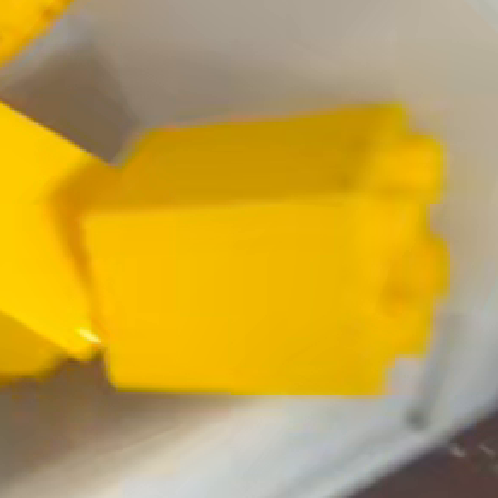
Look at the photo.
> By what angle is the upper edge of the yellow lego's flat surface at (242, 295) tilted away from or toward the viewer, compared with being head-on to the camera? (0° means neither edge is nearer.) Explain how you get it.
Normal (right, down, forward): x=-0.24, y=0.42, z=-0.88
Result: 27 deg toward
